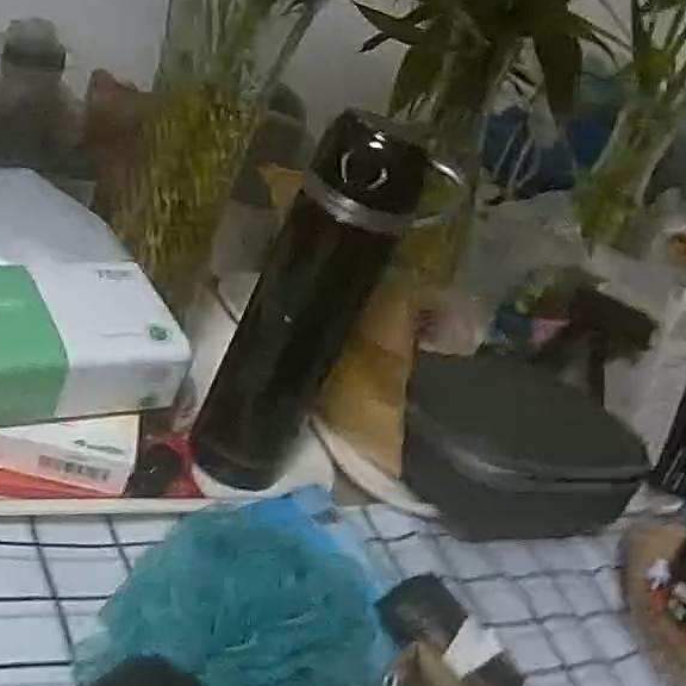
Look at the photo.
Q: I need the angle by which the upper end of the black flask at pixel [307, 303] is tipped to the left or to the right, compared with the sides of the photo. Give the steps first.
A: Ends: upper [391, 124]; lower [221, 483]
Result: 25 degrees to the right
